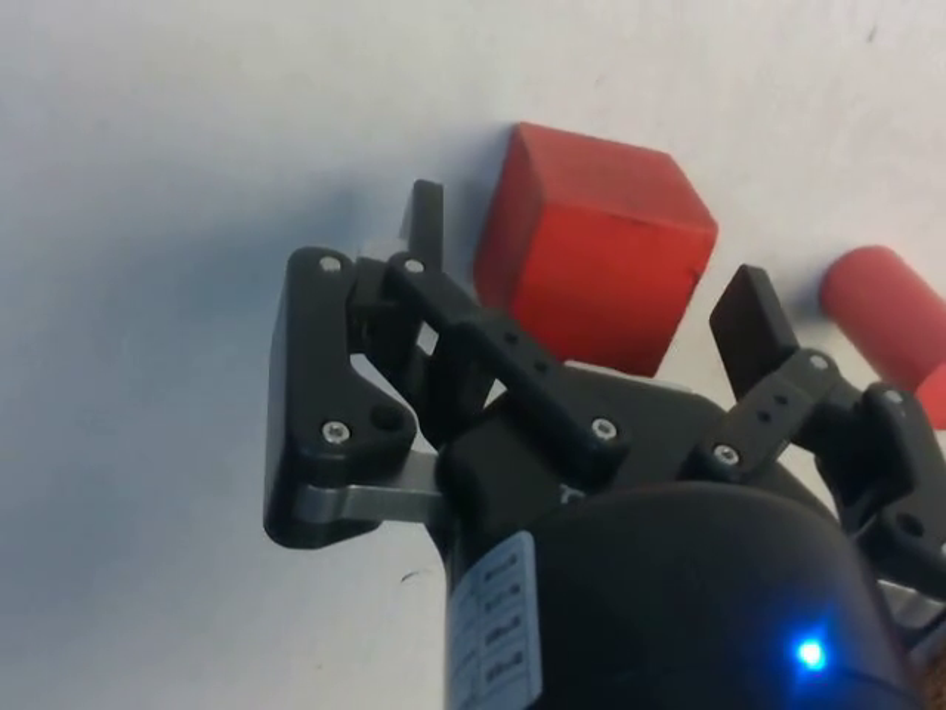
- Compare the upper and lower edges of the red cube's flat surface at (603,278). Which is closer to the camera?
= upper
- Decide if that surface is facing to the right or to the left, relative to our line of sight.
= right
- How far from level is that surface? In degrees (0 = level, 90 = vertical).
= 2 degrees
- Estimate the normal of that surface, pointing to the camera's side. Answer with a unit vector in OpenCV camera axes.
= (0.09, 0.59, -0.80)
